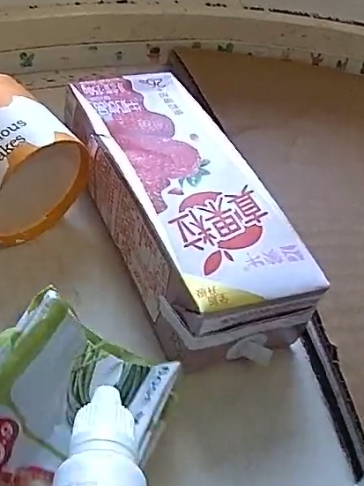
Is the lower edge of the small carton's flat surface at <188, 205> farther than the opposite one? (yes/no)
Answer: no
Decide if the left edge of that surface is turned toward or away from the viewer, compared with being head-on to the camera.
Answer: toward the viewer
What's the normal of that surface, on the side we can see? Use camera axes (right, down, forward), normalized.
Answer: [0.18, -0.69, -0.70]
